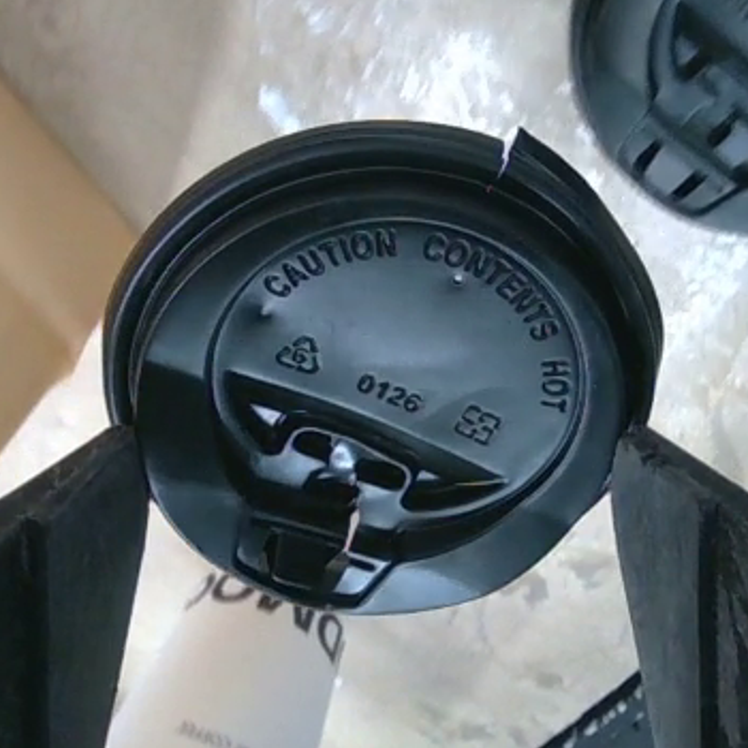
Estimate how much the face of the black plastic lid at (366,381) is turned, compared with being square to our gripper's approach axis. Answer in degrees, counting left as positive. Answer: 3
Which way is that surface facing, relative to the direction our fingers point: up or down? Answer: up
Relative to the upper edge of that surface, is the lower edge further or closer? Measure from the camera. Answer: further
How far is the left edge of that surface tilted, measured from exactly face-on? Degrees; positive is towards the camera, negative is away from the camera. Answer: -5
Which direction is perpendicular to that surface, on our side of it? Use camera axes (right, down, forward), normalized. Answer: x=-0.07, y=0.47, z=-0.88
